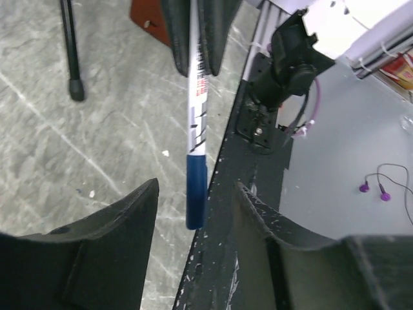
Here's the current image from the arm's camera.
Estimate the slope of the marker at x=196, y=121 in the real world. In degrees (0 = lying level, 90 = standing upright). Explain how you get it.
Ends: upper x=196, y=0; lower x=197, y=229
Axis, lower to upper (right, down, forward): [0.00, -0.99, -0.15]
Up: [0.39, -0.36, -0.85]
Result: 29°

